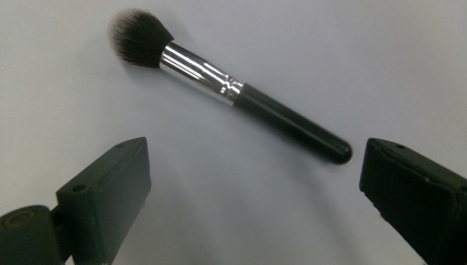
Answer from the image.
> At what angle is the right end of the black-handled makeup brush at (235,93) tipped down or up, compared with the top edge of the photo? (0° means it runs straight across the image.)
29 degrees down
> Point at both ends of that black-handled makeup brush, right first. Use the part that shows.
(350,158) and (112,24)
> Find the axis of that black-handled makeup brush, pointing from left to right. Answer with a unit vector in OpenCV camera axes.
(0.87, 0.49, 0.04)
